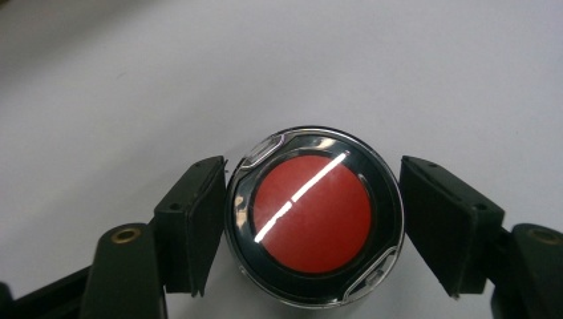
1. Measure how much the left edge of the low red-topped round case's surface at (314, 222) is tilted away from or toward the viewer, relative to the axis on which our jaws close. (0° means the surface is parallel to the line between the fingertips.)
0 degrees
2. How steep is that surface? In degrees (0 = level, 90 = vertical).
2 degrees
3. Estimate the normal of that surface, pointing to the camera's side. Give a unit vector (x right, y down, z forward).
(0.01, -0.33, -0.94)
